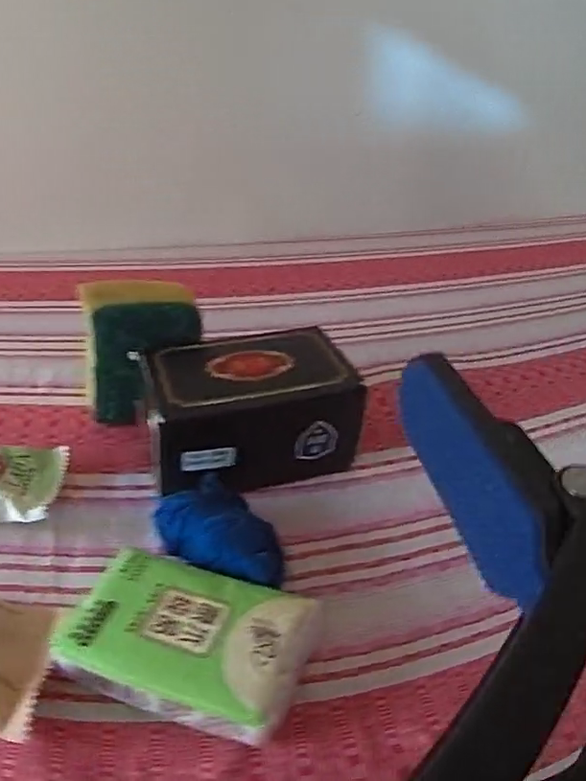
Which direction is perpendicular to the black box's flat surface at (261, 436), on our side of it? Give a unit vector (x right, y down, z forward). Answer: (0.38, 0.49, -0.79)
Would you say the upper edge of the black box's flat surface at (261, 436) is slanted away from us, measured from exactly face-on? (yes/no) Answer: no
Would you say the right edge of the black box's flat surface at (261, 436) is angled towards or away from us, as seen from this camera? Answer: away
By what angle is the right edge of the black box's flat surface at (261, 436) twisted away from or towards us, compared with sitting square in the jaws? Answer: 9° away
